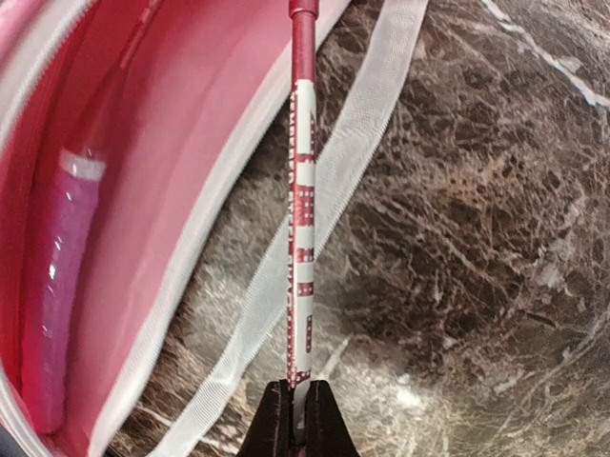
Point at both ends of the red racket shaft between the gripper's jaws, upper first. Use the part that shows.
<305, 0> and <297, 443>
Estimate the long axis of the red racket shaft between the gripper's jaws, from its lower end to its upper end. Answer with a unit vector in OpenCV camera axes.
(0.02, -0.99, -0.10)
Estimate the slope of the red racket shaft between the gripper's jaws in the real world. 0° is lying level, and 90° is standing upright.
3°
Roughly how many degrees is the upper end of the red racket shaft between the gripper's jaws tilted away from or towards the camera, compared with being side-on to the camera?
8° towards
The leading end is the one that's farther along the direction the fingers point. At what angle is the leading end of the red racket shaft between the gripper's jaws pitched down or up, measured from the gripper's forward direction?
70° up
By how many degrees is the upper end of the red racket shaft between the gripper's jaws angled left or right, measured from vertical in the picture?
1° right
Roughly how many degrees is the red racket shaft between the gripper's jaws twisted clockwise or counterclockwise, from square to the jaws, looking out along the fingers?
1° clockwise
